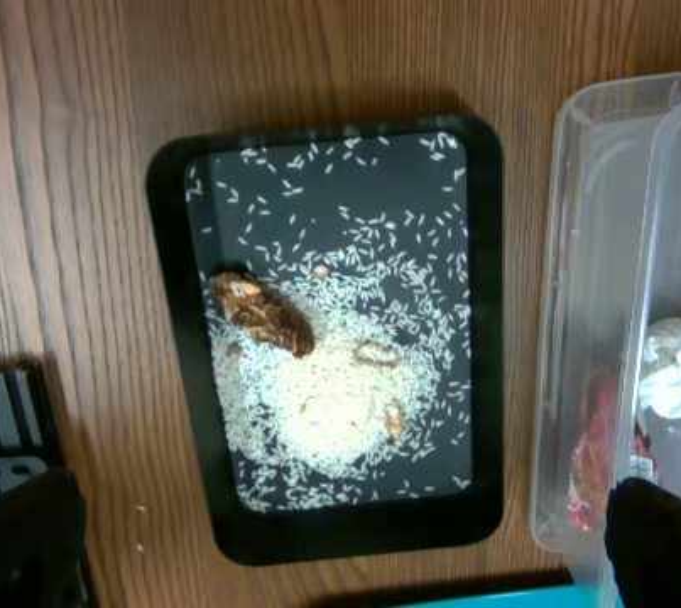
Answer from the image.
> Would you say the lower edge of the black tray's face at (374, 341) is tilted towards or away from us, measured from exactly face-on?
Away from us.
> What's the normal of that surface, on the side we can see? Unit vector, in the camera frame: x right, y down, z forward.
[0.03, 0.31, -0.95]
